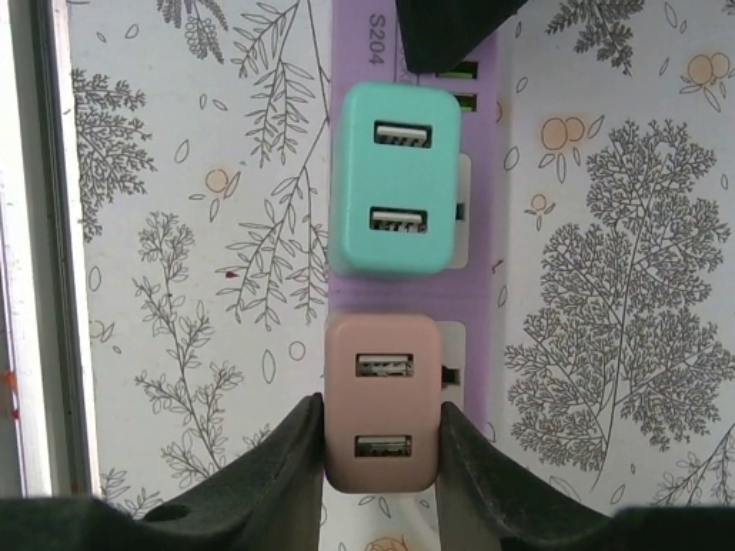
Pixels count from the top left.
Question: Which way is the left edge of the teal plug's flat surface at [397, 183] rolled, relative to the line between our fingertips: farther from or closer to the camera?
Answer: Closer

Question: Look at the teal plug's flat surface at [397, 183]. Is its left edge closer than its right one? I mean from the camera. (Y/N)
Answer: Y

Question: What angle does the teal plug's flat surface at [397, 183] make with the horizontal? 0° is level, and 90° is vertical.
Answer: 4 degrees

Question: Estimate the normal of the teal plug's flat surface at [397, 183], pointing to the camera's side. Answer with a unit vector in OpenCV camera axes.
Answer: x=0.14, y=-0.04, z=-0.99

